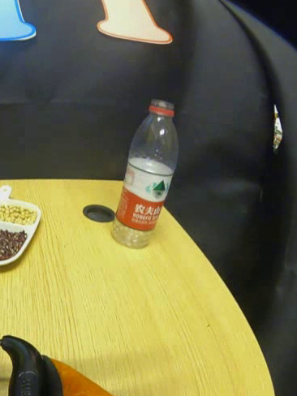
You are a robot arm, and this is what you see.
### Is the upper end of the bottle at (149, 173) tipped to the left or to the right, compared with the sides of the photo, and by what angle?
To the right by 14 deg.

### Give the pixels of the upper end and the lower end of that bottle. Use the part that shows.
(162, 100) and (127, 246)

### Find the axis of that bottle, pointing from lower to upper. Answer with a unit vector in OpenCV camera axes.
(0.28, -0.94, -0.20)

